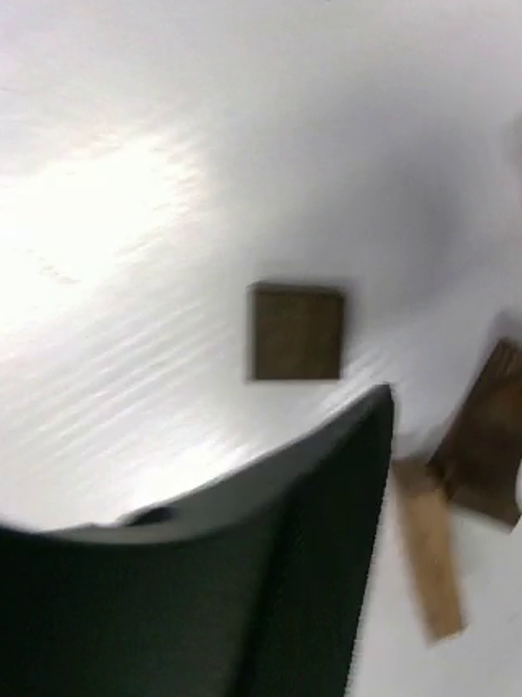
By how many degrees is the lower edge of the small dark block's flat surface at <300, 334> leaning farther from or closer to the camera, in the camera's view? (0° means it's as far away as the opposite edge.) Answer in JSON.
{"direction": "farther", "degrees": 11}
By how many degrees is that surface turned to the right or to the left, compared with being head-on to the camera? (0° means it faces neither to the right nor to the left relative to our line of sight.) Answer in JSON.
{"direction": "right", "degrees": 4}
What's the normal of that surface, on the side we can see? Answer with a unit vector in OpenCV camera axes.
(0.01, 0.22, -0.98)
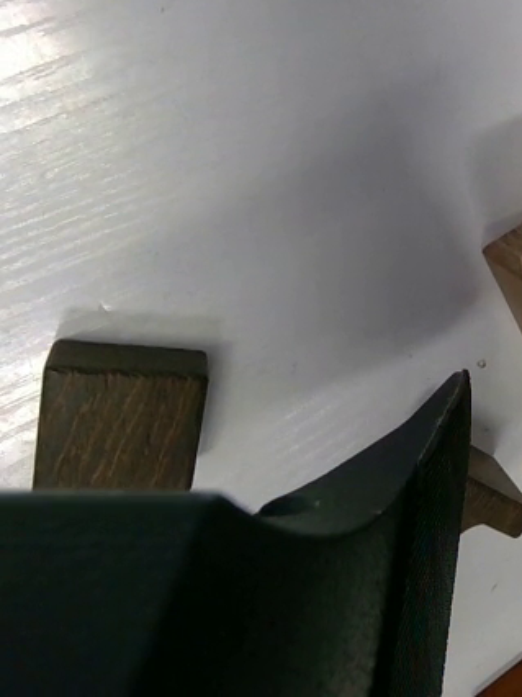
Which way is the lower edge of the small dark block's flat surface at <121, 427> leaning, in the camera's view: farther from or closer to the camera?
farther
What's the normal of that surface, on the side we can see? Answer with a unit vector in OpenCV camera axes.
(0.12, 0.38, -0.92)
